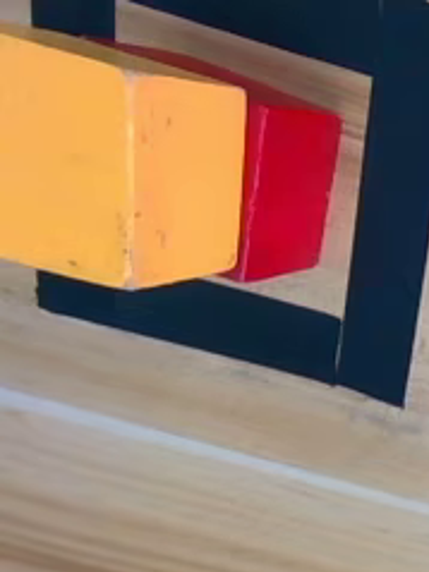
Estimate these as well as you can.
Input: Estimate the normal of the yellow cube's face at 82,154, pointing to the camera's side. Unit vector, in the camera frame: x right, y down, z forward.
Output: (-0.48, 0.17, -0.86)
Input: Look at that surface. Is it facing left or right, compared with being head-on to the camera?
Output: left
